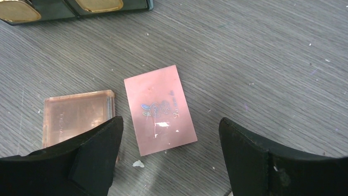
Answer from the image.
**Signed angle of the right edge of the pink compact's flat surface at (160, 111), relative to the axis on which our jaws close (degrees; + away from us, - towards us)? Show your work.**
Normal (right, down, forward): x=-0.06, y=-0.26, z=-0.96
Line between the fingertips: x=1.00, y=0.00, z=0.01
Result: -4

